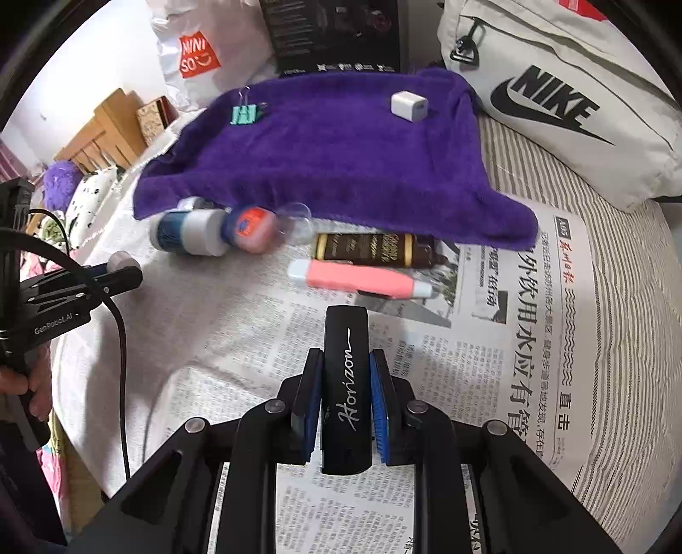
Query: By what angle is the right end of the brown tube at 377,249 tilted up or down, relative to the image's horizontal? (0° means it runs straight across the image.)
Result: Down by 3°.
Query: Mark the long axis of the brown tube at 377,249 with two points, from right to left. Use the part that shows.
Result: 442,254 and 312,247
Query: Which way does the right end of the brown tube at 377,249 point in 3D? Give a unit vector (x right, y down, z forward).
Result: [0.98, 0.06, -0.19]
